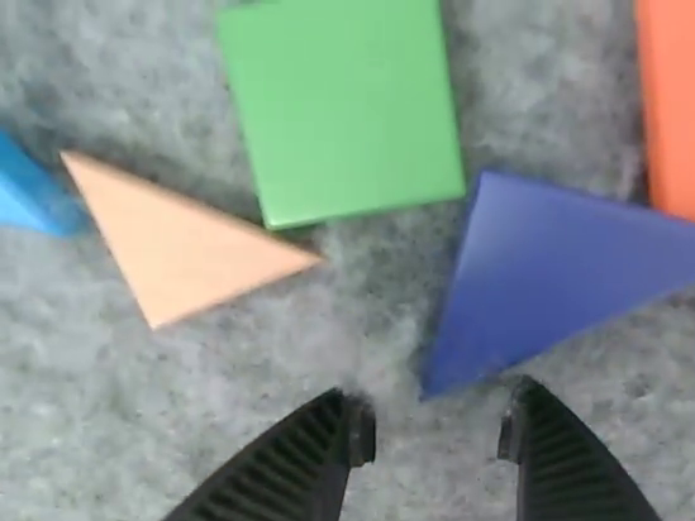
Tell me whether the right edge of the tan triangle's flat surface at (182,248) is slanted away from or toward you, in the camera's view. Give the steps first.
Normal (right, down, forward): [-0.10, 0.26, -0.96]
Result: Toward
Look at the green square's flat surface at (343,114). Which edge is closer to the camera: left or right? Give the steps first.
Normal (right, down, forward): [-0.15, 0.23, -0.96]
Result: Right
